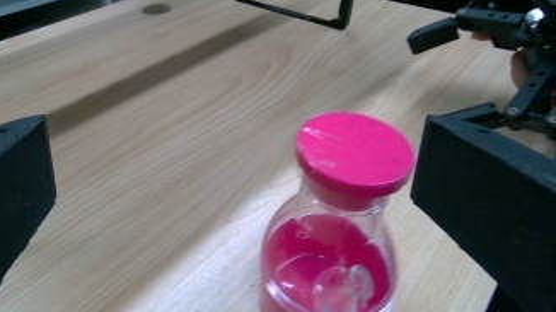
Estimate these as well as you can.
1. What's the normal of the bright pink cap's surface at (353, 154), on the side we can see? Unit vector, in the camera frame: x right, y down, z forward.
(0.07, -0.73, -0.68)
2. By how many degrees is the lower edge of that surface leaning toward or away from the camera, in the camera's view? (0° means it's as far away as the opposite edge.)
toward by 48°
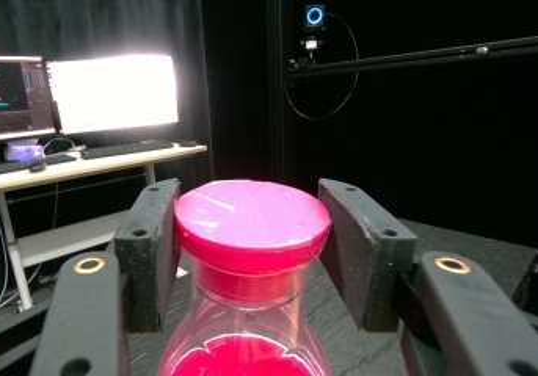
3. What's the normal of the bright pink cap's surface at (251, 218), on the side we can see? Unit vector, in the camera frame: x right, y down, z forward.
(0.06, -0.93, -0.35)
